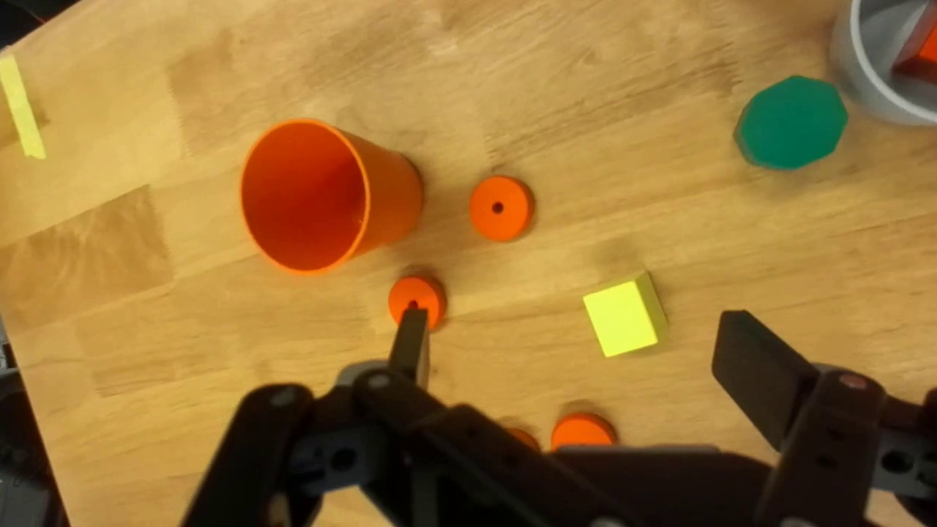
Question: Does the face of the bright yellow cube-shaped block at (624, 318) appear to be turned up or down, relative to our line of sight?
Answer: down

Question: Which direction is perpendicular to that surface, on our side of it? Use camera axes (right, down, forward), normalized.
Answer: x=-0.34, y=0.13, z=-0.93

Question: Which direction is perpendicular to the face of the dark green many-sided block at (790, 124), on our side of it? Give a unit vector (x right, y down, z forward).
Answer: x=-0.36, y=0.19, z=-0.91

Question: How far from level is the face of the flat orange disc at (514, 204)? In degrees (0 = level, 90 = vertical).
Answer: 1 deg

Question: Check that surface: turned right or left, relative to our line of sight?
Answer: left

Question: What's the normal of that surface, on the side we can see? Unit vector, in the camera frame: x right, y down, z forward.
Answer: x=-0.35, y=0.12, z=-0.93

